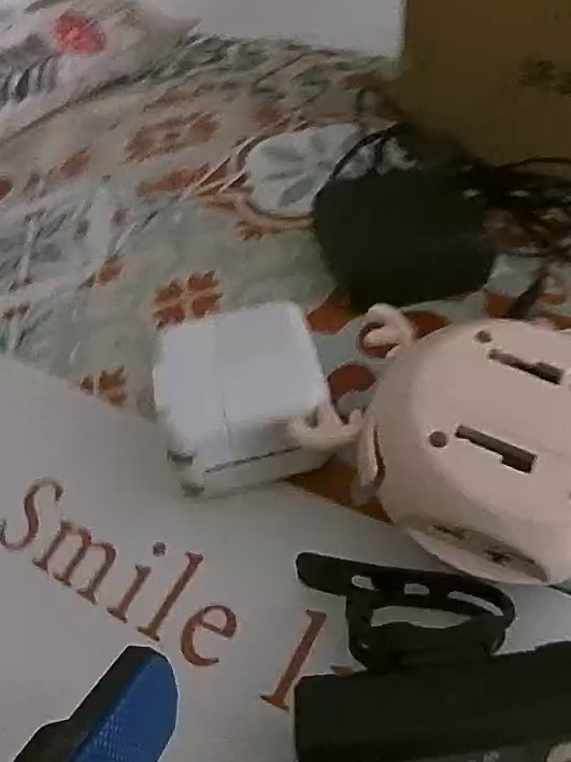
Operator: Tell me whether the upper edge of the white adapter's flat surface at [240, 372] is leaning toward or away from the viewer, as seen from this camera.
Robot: Away from the viewer.
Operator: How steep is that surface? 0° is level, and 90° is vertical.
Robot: 1 degree.
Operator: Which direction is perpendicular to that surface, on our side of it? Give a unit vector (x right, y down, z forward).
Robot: (-0.10, -0.68, -0.73)
